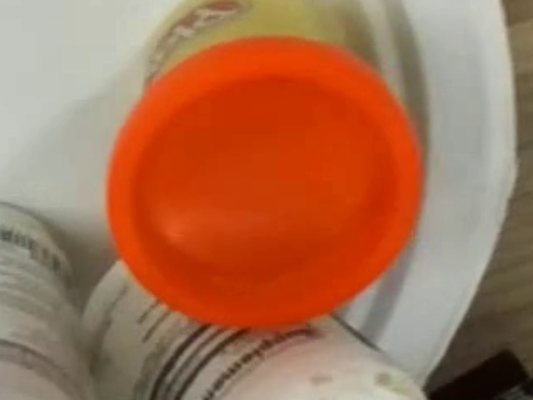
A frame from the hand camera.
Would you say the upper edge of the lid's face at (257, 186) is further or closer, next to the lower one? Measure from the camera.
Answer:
Closer
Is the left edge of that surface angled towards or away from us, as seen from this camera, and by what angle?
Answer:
Towards us by 5 degrees
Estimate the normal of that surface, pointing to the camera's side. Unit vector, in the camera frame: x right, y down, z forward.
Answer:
[0.08, 0.43, -0.90]
